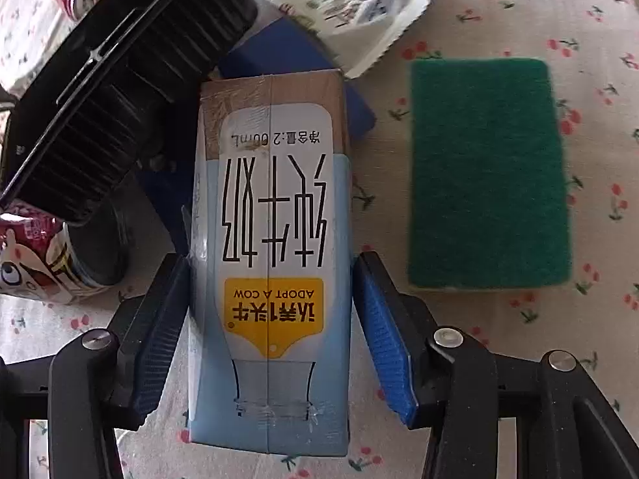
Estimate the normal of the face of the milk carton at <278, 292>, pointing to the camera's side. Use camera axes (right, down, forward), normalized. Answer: (-0.07, -0.07, -0.99)
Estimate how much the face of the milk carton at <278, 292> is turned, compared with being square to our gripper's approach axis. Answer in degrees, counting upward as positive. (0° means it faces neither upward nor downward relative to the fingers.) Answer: 30
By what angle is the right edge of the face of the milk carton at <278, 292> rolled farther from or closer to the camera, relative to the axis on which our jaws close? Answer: 11° closer to the camera
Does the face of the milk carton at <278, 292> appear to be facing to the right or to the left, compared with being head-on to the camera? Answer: to the left
